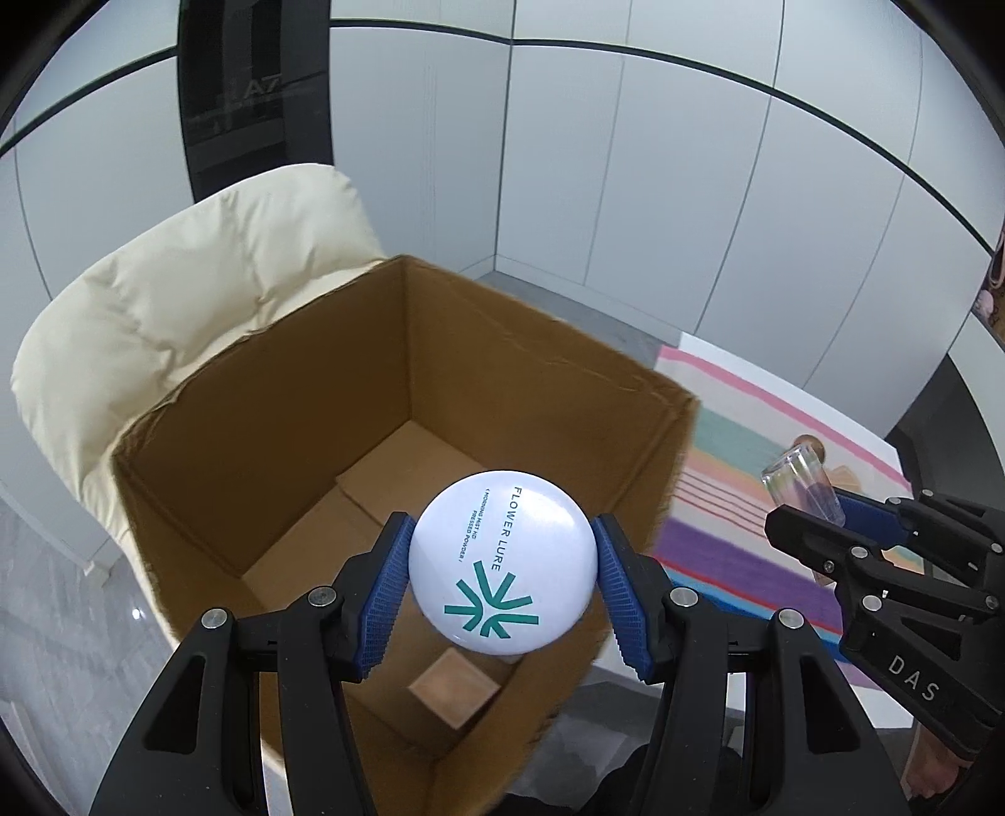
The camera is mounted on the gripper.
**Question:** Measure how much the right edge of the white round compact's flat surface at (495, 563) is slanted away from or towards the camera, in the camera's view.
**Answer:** Towards by 2 degrees.

